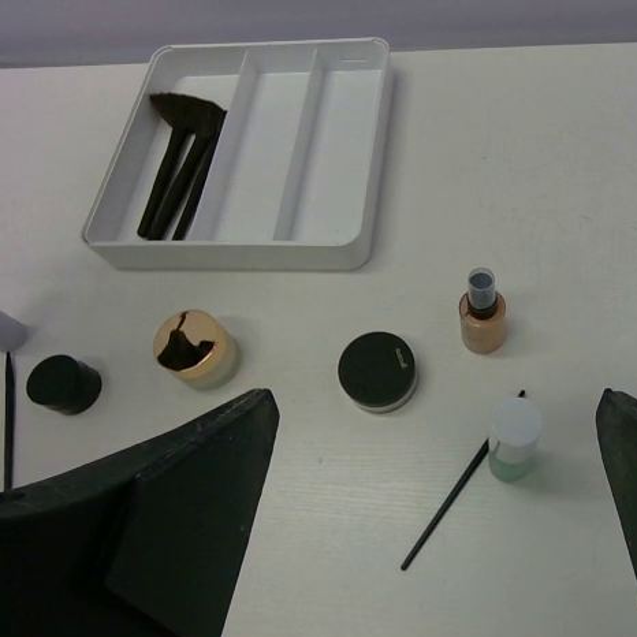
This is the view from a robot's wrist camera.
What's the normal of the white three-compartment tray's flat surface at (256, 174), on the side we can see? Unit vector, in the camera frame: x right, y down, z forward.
x=-0.25, y=-0.44, z=-0.86
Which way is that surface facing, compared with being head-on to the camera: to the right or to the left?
left
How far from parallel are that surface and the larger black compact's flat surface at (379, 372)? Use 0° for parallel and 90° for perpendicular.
5°
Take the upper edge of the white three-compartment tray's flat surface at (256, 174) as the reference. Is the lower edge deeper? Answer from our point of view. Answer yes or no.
no
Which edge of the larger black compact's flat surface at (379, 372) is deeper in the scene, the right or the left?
left
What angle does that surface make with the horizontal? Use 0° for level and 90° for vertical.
5°
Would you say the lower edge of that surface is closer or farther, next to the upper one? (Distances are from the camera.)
closer
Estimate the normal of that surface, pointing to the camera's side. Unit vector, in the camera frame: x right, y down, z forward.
x=-0.30, y=-0.36, z=-0.88
